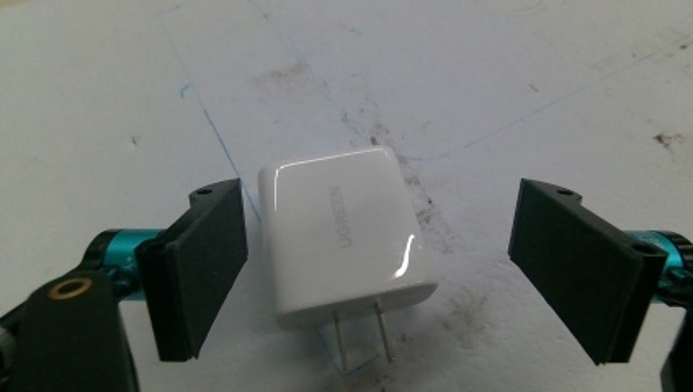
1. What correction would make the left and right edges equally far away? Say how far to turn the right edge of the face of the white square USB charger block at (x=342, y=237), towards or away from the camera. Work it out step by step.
Normal (right, down, forward): x=0.02, y=-0.48, z=-0.88
Result: 0°
